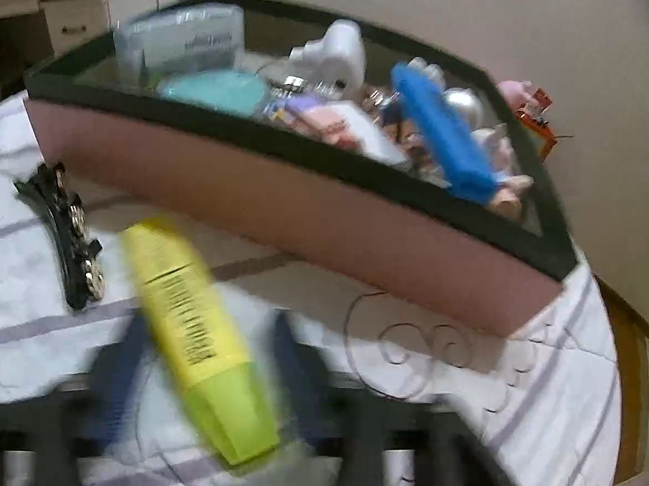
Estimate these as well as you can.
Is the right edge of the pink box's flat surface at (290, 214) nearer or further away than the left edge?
Nearer.
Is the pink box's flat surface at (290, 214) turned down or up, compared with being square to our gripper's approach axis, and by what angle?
33° down.
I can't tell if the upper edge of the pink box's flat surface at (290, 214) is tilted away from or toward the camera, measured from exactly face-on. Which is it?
Toward.
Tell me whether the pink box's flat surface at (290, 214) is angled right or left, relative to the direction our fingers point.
Left.
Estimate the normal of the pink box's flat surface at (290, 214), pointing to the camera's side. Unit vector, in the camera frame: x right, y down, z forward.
[-0.22, 0.68, -0.70]
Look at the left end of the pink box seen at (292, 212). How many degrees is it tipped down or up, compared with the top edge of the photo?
21° up.
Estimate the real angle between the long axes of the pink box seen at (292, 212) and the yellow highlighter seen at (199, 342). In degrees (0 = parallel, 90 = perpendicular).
39°.
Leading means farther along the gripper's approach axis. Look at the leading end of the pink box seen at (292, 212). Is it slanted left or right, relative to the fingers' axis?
Left.
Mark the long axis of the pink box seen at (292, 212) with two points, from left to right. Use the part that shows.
(20, 122) and (547, 324)
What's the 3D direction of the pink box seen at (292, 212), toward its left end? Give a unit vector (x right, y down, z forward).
[-0.93, -0.36, -0.06]
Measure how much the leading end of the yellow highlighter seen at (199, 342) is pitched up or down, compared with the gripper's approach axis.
37° up.
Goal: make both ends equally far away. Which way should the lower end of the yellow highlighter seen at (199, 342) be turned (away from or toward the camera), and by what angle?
Turn it 22° away from the camera.
